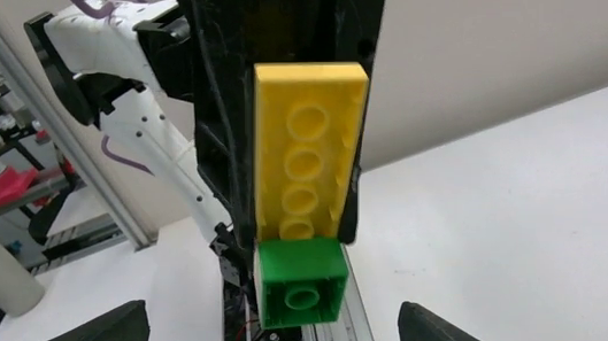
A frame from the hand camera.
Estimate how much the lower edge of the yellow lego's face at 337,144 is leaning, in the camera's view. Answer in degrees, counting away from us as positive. 31
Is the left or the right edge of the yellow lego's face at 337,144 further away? the right edge
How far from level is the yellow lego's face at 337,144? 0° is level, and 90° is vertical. 85 deg
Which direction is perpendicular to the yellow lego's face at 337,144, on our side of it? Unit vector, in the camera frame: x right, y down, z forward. (0.16, 0.54, -0.82)
